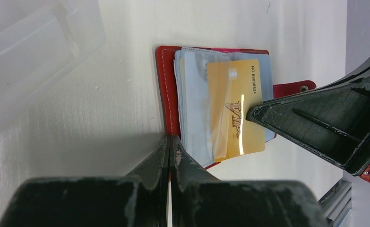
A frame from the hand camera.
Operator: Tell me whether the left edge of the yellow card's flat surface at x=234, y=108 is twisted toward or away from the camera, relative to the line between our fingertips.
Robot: toward
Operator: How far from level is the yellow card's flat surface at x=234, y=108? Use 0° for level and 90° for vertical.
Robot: 15 degrees
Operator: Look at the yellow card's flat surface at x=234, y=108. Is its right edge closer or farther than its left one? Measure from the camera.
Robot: farther
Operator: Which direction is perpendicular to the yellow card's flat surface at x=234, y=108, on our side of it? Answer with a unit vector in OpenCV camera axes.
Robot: [0.46, 0.07, -0.89]
